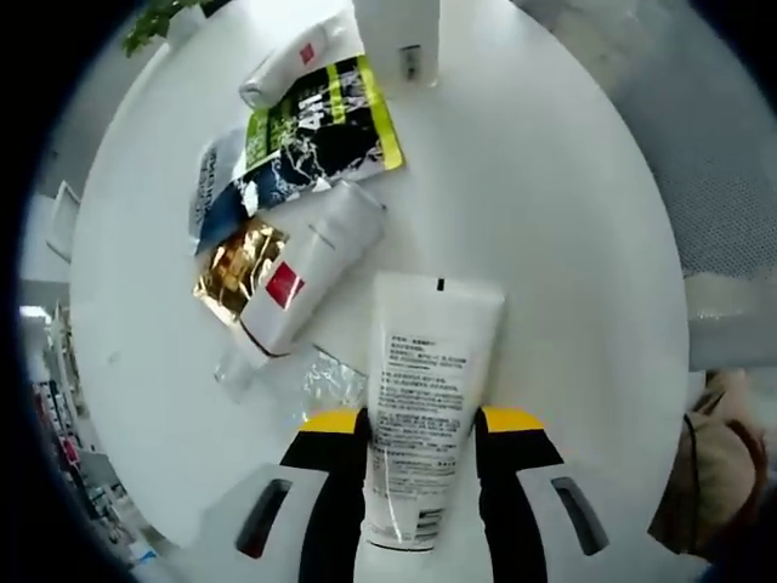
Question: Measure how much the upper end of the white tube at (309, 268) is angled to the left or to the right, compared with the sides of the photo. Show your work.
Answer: Ends: upper (372, 196); lower (254, 346)
Result: 38 deg right

